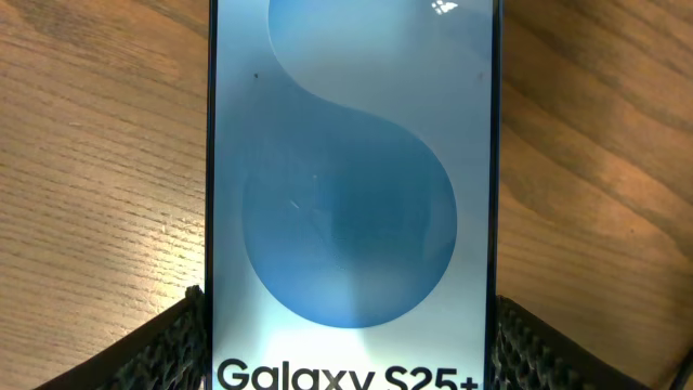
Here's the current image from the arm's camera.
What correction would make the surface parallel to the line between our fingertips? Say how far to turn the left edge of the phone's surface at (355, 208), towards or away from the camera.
0 deg
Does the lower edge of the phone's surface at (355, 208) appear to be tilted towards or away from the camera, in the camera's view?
away
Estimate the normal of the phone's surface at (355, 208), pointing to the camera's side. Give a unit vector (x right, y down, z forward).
[-0.01, 0.15, -0.99]
